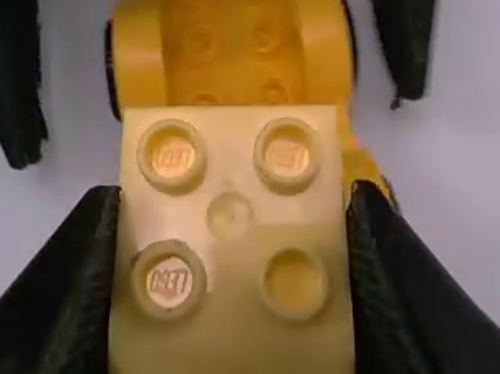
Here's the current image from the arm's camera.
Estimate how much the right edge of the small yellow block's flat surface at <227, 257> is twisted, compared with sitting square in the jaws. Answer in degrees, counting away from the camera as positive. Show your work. Normal (right, down, forward): x=0.06, y=-0.16, z=-0.99
Line between the fingertips: x=1.00, y=-0.01, z=0.01
Result: 3
